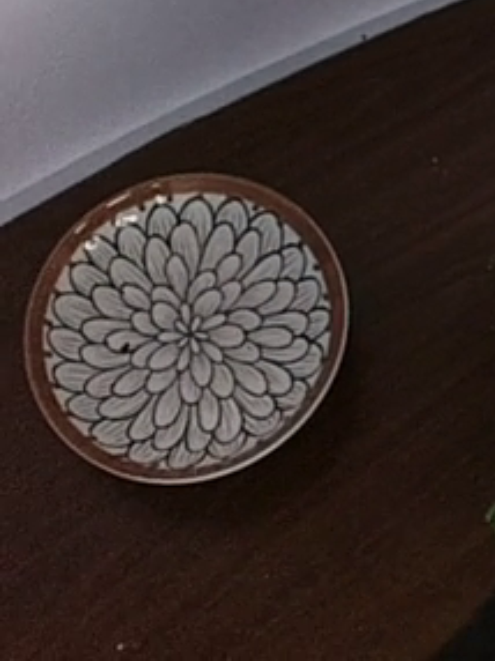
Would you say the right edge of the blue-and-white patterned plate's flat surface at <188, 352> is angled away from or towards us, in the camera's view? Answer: Towards us
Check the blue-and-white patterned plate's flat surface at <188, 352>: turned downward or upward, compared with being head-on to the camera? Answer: Upward
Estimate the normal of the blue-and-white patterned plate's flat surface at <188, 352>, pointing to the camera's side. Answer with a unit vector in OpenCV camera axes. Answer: x=-0.18, y=-0.49, z=-0.85
